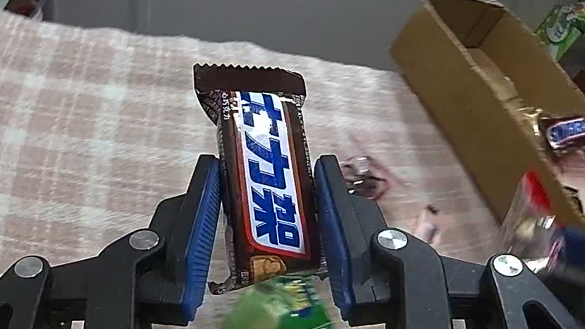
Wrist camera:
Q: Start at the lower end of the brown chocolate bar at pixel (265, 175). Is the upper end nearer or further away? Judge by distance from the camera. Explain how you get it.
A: Ends: upper (260, 59); lower (271, 289)
Axis, lower to upper (right, down, forward): [-0.08, -0.92, 0.38]
Result: further away
